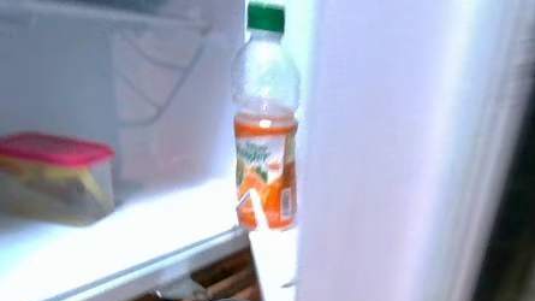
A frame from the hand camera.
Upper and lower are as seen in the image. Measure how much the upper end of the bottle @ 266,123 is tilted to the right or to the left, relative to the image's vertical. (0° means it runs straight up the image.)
To the left by 1 deg.

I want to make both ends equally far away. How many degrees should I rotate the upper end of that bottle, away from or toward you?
Turn it away from me by 13 deg.

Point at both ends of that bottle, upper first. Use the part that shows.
265,3 and 267,229

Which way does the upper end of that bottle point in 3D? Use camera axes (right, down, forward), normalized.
(0.02, -0.96, -0.27)

